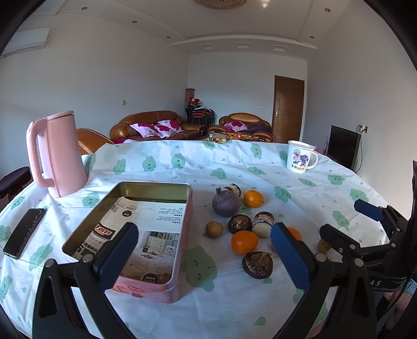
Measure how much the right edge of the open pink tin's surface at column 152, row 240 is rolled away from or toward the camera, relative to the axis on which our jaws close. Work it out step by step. Normal (right, down, forward): (0.05, -0.92, -0.38)
Line between the fingertips: (1.00, 0.01, 0.04)
Result: Away by 2 degrees
